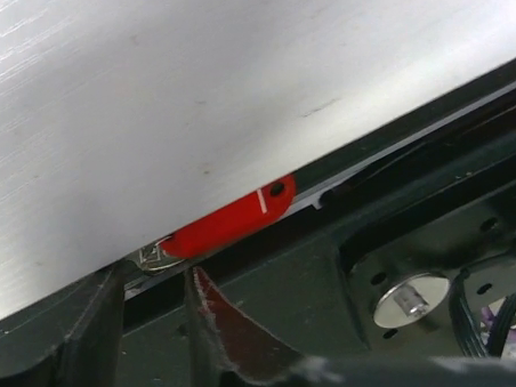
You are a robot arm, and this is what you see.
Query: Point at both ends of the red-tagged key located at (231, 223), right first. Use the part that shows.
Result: (300, 192) and (164, 254)
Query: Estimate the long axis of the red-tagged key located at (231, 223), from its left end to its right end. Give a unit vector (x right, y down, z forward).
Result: [0.90, -0.42, 0.15]
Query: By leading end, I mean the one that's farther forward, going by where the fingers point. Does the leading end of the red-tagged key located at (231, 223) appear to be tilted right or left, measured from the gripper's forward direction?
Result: Right.
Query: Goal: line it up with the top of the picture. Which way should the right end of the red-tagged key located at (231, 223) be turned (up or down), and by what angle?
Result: Turn it down by 25 deg.
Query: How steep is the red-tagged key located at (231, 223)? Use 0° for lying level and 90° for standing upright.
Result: 1 deg.
